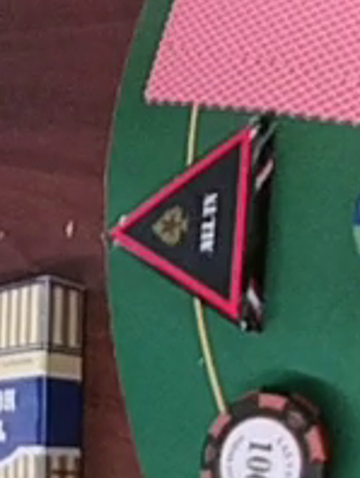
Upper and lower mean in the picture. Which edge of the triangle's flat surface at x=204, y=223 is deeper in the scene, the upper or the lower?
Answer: The upper edge
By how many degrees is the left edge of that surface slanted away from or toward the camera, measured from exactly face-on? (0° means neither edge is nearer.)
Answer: 35° away from the camera
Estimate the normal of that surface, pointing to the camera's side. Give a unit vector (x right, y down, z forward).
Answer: (-0.58, -0.25, -0.77)
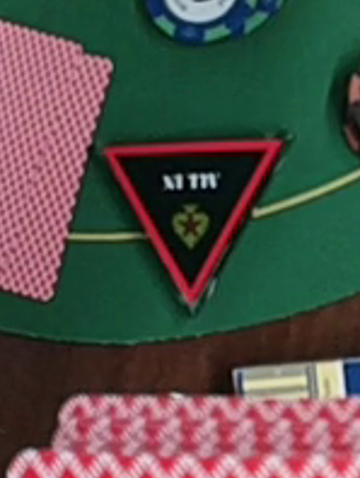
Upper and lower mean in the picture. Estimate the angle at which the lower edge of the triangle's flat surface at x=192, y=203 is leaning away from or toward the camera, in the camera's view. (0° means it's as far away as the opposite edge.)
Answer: 6° toward the camera
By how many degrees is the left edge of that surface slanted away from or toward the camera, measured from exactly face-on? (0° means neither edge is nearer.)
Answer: 13° away from the camera
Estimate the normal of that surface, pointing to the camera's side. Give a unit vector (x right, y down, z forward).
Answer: (-0.23, -0.05, -0.97)
